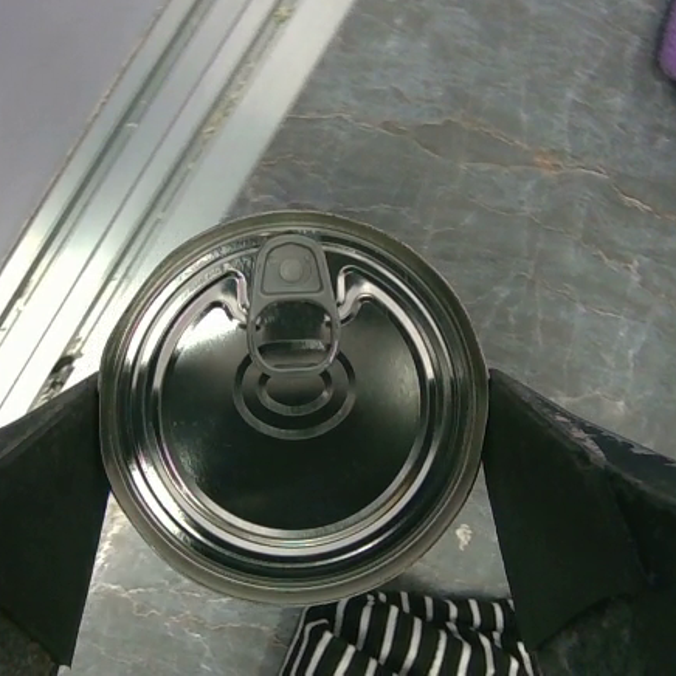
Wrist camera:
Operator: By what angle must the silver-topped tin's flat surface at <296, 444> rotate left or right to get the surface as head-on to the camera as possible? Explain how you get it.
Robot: Normal (right, down, forward): [0.10, -0.04, -0.99]
Result: turn it left by 2 deg
